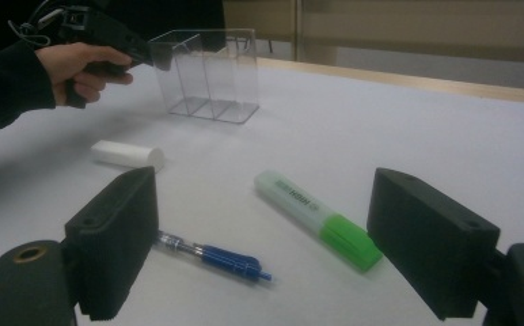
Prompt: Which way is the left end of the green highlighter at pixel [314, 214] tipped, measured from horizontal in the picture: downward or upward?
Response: upward

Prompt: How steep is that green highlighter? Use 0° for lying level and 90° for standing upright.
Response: 0°

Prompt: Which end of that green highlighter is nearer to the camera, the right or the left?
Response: the right end

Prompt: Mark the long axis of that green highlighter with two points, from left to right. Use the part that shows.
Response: [258, 174] and [378, 261]

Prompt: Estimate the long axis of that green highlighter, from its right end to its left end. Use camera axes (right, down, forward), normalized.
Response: (-0.63, -0.43, 0.64)

